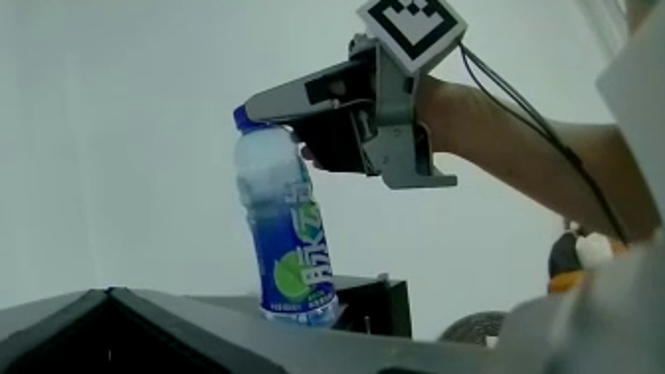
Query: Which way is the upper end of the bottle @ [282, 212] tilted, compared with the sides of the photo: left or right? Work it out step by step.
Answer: Ends: upper [252, 104]; lower [303, 330]
Result: left
